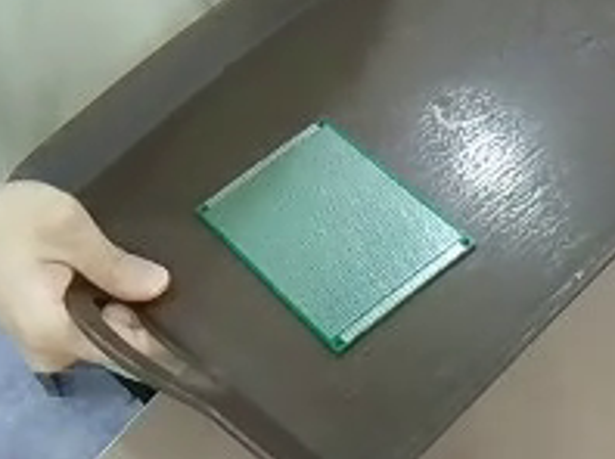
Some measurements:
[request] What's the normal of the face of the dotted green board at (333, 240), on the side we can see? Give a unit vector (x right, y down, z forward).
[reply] x=-0.26, y=-0.61, z=-0.75
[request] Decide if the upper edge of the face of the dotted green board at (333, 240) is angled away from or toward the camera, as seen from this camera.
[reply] away
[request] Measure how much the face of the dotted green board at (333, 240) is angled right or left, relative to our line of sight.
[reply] 18° left
